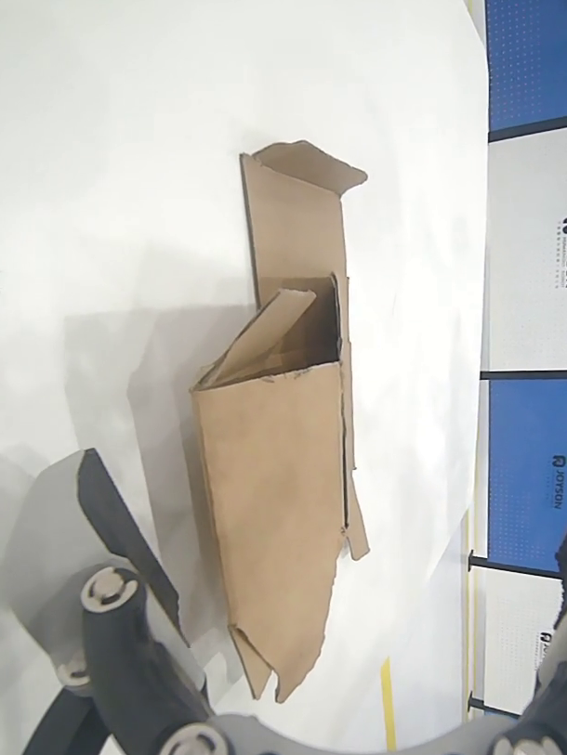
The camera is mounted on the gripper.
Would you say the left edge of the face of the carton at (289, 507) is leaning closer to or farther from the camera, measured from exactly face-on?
Closer.
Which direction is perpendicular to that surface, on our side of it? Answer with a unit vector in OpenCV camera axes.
[0.79, 0.05, -0.61]
